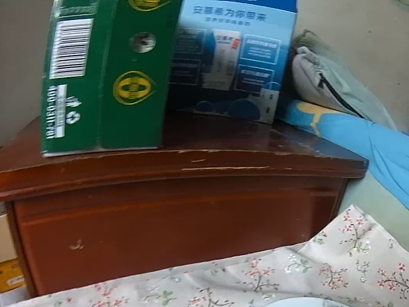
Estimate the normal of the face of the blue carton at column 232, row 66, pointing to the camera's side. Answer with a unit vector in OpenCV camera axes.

(-0.08, 0.26, -0.96)

